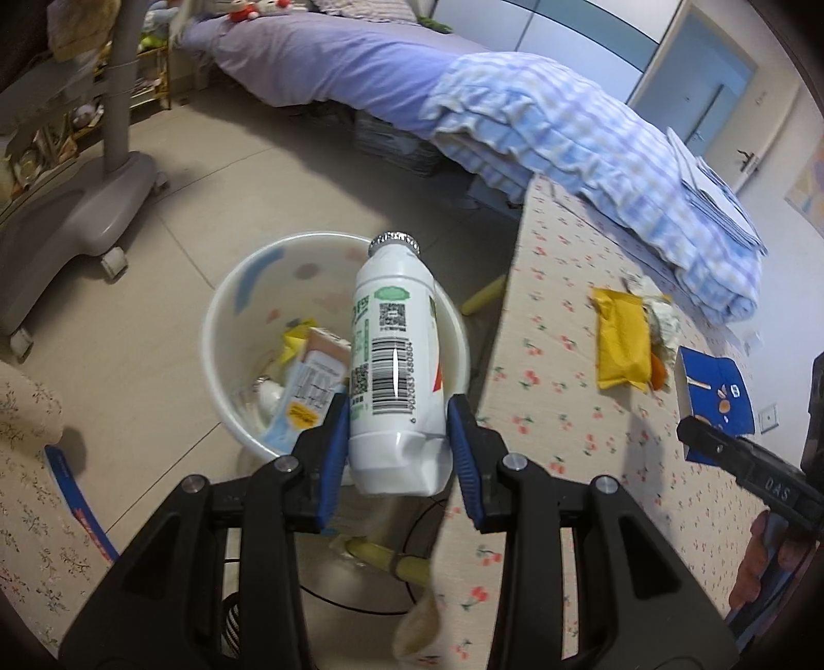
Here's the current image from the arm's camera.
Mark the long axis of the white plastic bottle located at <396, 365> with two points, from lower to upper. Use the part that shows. <398, 496> and <394, 232>
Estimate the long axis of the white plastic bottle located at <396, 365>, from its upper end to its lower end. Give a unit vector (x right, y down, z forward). [0.04, 0.89, -0.45]
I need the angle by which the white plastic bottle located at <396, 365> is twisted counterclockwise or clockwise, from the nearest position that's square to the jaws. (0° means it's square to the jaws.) 1° counterclockwise
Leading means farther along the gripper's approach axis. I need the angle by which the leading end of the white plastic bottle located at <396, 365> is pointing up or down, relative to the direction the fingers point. 46° up
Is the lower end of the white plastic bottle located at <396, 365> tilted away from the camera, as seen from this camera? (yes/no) no
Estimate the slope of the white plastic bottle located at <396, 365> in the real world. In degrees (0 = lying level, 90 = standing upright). 3°
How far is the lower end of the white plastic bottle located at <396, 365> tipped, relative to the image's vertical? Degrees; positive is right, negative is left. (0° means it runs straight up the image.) 1
